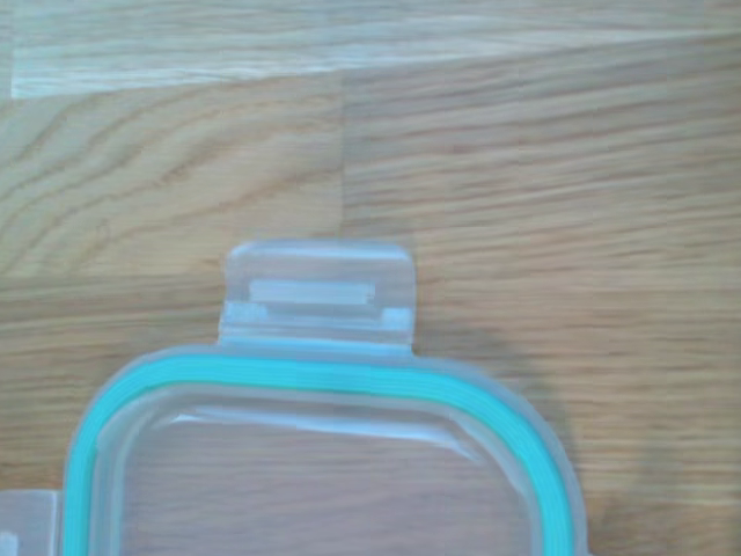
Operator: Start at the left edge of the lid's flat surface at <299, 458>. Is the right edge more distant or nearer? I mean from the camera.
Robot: Nearer.
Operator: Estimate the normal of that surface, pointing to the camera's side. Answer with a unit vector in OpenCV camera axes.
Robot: [-0.25, -0.07, -0.96]
